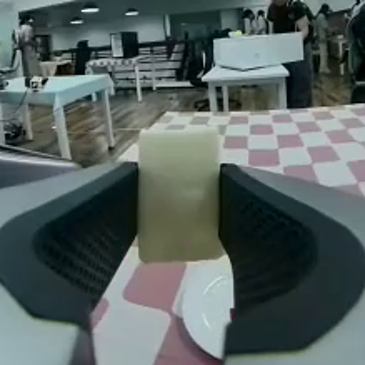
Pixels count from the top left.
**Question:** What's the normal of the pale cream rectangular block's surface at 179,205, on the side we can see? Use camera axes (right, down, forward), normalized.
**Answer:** [0.14, 0.38, -0.92]

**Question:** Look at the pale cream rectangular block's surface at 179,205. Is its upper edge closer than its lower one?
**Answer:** yes

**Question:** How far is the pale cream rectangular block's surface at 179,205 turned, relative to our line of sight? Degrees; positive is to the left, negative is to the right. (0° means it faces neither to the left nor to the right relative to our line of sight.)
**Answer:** -8

